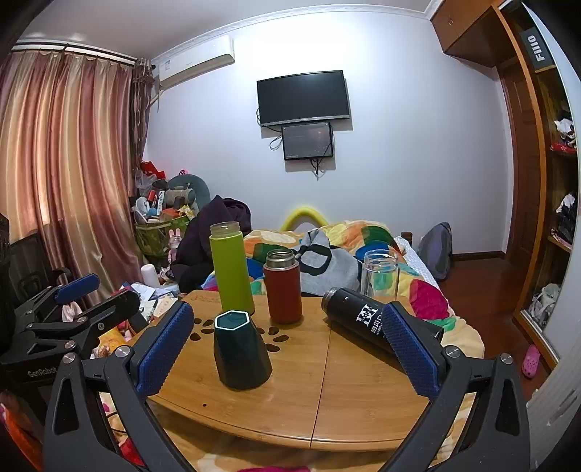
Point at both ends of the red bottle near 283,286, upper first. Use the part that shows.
278,249 and 288,323
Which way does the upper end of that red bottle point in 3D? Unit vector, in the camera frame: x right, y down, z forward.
[-0.11, -0.98, -0.17]
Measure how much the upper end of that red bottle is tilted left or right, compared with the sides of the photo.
left by 7 degrees
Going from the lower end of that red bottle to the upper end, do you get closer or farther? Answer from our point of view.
closer
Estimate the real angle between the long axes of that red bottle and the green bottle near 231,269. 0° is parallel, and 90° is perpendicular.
3 degrees
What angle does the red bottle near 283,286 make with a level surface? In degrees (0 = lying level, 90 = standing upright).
86 degrees
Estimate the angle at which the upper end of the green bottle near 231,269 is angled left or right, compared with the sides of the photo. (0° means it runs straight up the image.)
left by 9 degrees
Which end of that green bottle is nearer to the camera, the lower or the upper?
upper
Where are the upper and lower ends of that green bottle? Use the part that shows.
224,222 and 240,316
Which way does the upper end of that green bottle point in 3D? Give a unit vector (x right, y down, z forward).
[-0.08, -0.98, -0.21]
